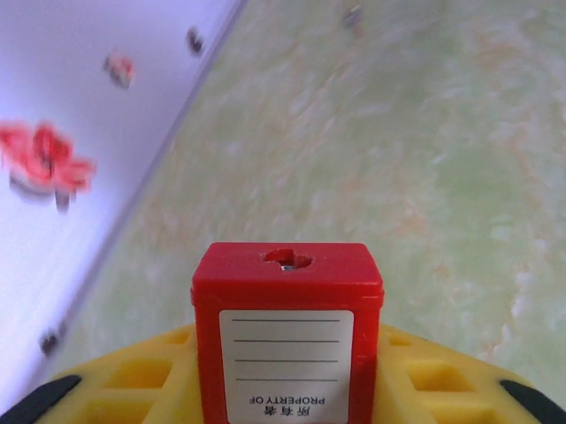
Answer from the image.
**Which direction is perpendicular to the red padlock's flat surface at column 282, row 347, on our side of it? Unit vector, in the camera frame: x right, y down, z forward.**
x=-0.02, y=0.31, z=-0.95

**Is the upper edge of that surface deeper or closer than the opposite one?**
closer

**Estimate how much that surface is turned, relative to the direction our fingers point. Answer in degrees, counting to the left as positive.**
0

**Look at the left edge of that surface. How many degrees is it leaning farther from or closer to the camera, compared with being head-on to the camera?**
2° farther

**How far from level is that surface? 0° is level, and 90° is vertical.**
49°

